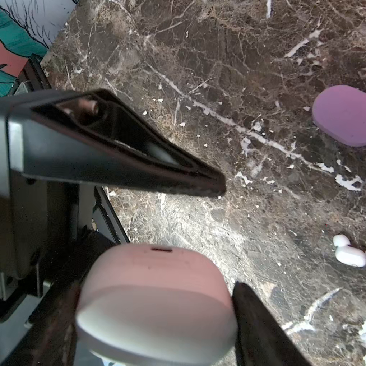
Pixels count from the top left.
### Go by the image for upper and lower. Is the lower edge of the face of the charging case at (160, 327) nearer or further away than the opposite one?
further away

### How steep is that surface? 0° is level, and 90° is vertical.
37 deg

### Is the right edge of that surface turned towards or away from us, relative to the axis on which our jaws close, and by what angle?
towards us by 4 deg

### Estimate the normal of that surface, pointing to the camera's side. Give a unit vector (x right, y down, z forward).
[0.06, 0.32, -0.95]

